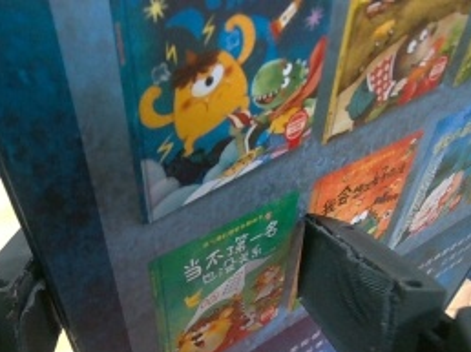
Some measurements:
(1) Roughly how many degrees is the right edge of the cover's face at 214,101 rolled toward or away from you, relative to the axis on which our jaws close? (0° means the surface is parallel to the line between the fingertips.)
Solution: 25° away
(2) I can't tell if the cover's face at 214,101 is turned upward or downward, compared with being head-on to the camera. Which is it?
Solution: down
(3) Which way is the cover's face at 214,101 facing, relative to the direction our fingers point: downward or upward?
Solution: down
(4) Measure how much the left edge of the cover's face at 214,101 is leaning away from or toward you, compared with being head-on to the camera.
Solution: 36° toward
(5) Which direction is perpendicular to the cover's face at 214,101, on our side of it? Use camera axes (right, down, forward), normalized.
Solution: x=0.60, y=0.40, z=-0.70
